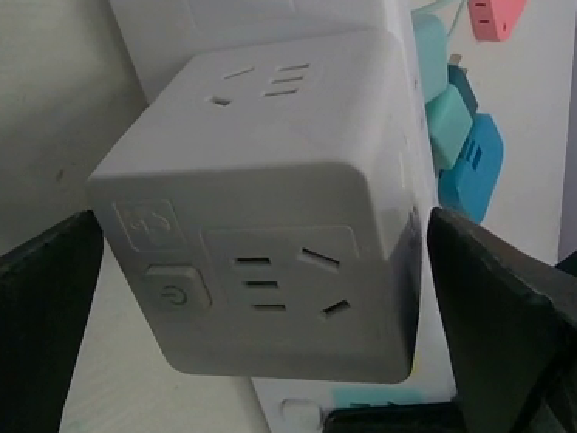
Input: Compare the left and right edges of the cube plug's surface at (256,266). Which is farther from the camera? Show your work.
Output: Normal (right, down, forward): x=-0.20, y=0.61, z=-0.76
Result: The left edge.
